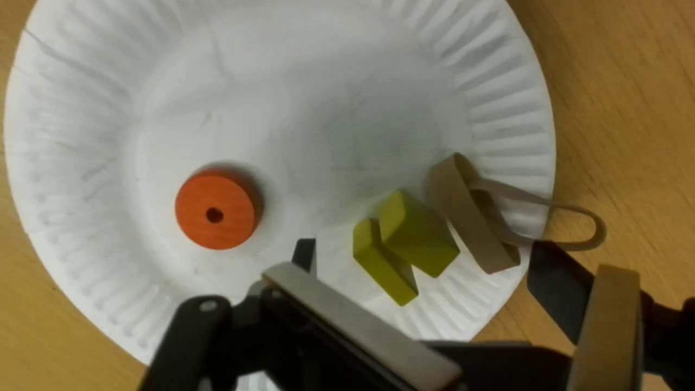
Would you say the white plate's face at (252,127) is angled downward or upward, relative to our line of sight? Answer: Down.
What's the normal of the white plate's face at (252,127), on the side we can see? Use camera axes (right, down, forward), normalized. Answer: (0.01, 0.31, -0.95)
